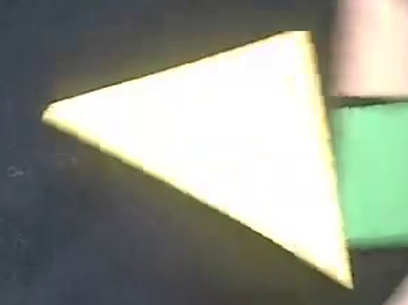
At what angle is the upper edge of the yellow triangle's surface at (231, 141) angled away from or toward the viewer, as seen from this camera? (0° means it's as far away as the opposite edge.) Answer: away by 3°
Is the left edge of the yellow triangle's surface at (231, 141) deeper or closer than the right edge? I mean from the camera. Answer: closer
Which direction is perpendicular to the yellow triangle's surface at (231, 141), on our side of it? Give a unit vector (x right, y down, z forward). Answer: (0.17, -0.03, -0.98)
